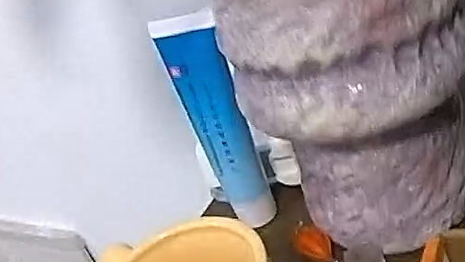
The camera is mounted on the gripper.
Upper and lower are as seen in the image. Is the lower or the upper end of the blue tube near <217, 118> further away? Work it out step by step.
Ends: lower <264, 225>; upper <175, 9>
Axis, upper to lower (right, down, forward): [0.36, 0.82, 0.44]
Result: The lower end
